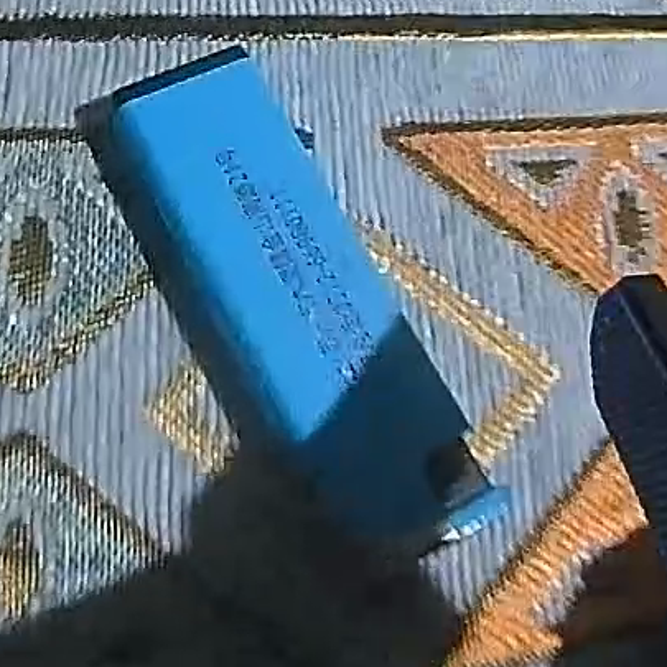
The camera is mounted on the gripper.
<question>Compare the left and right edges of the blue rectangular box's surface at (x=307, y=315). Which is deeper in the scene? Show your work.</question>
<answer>Normal (right, down, forward): x=0.20, y=-0.27, z=-0.94
Result: Right</answer>
